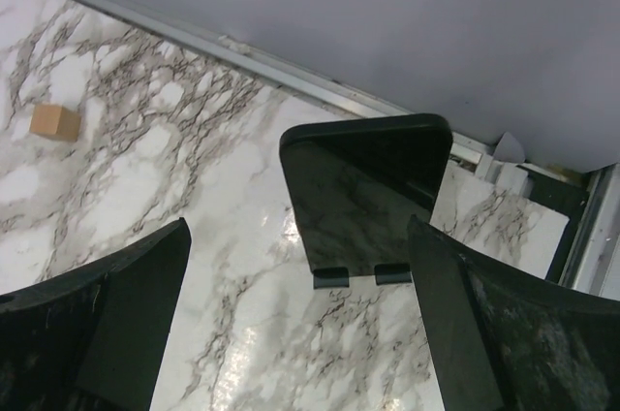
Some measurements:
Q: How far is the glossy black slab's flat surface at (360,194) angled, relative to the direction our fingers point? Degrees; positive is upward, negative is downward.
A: -7
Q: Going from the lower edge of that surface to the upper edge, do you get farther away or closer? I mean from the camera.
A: Closer.
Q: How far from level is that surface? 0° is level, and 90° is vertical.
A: 68°.
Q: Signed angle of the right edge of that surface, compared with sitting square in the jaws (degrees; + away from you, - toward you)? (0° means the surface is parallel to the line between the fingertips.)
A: 2
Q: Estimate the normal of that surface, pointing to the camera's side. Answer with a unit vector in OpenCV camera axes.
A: [0.04, 0.87, -0.49]
